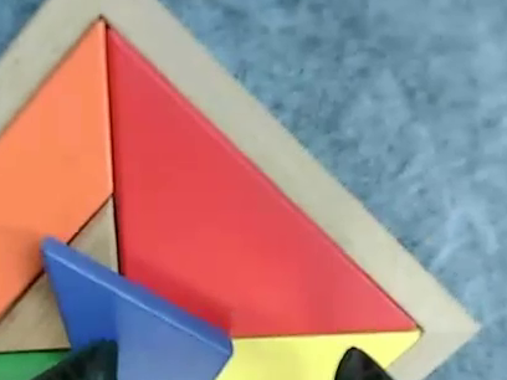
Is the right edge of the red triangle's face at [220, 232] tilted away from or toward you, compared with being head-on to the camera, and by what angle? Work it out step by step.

Normal (right, down, forward): [0.22, 0.17, -0.96]
Result: away from me by 10 degrees

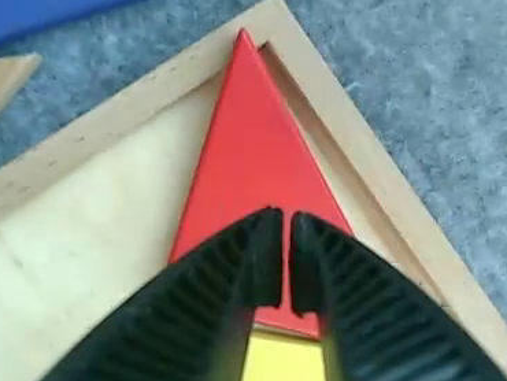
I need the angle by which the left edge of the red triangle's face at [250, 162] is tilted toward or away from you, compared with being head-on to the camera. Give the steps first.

Normal (right, down, forward): [0.04, 0.08, -1.00]
Result: toward me by 2 degrees

